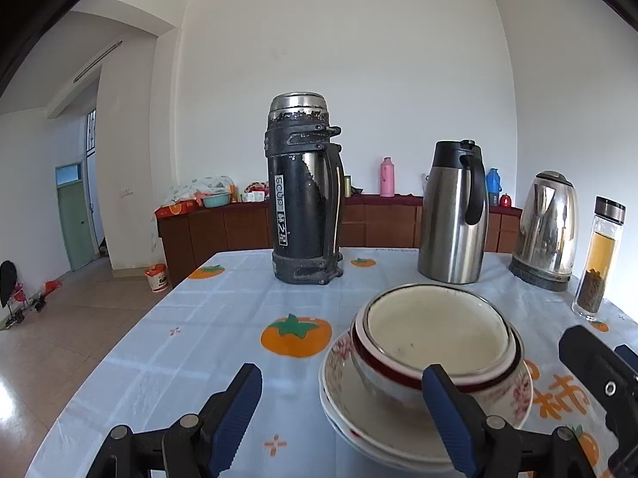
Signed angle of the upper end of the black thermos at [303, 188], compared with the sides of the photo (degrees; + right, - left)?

-5

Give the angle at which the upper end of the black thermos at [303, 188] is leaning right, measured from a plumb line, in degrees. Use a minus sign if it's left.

-2

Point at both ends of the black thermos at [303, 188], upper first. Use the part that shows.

[297, 91] and [313, 285]

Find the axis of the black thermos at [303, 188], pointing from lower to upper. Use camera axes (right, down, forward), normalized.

[-0.08, -0.97, -0.23]

